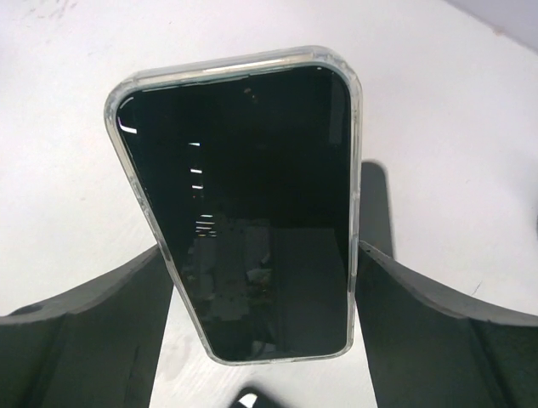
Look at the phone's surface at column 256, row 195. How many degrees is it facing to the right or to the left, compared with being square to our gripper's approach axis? right by 3 deg
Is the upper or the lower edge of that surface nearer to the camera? upper
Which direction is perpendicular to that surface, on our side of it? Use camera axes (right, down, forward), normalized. [0.05, 0.56, -0.83]
